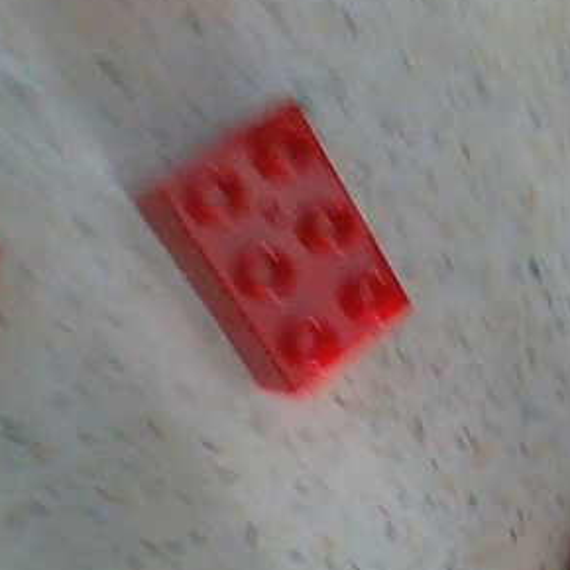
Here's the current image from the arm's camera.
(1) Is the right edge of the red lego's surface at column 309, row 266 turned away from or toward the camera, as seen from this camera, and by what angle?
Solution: away from the camera by 20°
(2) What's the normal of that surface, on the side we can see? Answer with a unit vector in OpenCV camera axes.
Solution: x=0.31, y=-0.04, z=-0.95
